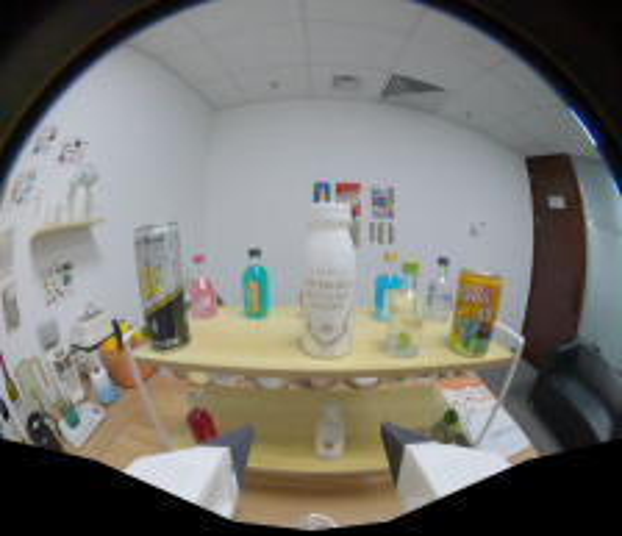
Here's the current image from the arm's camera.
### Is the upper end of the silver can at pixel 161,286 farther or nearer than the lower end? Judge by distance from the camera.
Nearer

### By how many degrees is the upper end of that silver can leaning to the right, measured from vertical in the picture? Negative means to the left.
-6

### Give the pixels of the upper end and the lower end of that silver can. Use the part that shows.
158,224 and 170,348

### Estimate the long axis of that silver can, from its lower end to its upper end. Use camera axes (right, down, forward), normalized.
(0.03, -0.99, -0.13)

